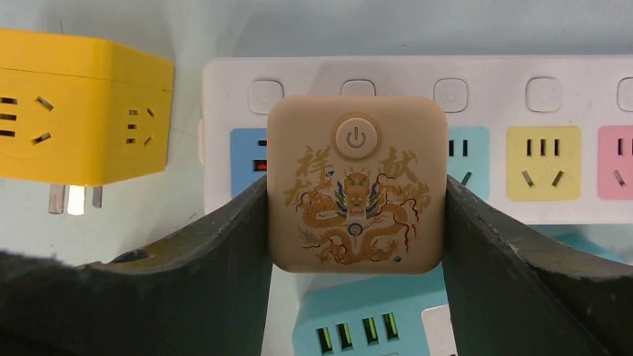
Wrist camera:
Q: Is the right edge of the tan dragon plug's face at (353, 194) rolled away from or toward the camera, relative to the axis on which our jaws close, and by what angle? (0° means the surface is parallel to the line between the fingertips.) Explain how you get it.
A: Normal (right, down, forward): x=-0.11, y=0.10, z=-0.99
Line between the fingertips: x=0.99, y=0.01, z=-0.11
Result: 0 degrees.
